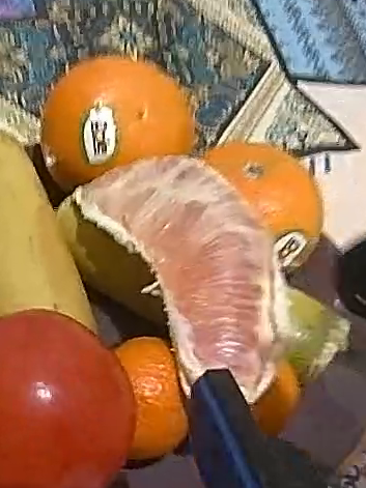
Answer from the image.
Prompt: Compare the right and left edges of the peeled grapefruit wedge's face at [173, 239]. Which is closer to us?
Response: right

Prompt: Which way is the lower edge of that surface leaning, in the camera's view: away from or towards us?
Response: towards

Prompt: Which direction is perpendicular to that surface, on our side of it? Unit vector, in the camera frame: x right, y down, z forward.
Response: [-0.17, -0.64, -0.75]

